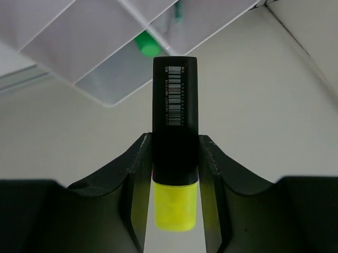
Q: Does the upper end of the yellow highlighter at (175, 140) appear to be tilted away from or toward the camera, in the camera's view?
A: Toward.
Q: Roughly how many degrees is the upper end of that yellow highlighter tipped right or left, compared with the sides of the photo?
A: 1° right.
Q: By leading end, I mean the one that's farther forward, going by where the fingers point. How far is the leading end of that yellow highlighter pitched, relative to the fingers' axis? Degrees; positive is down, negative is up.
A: -49
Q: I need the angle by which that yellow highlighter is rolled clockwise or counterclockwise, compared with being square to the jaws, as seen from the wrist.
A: 2° clockwise.
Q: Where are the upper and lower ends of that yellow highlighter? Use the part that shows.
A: (176, 57) and (174, 231)
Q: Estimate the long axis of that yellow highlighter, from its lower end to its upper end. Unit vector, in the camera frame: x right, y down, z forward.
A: [0.01, -0.97, -0.24]
